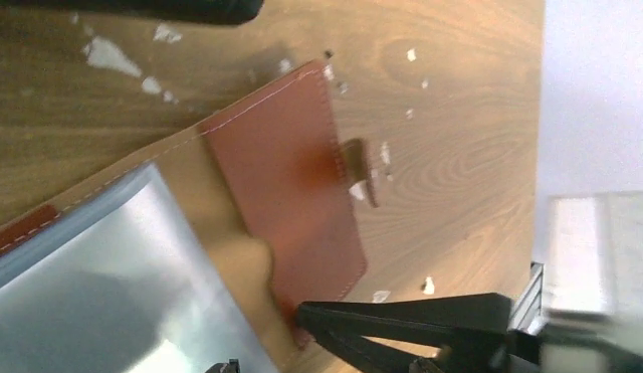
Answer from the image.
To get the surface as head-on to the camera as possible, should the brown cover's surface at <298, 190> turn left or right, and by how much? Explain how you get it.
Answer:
Normal (right, down, forward): [0.78, 0.02, -0.63]
Result: turn it left by 48 deg
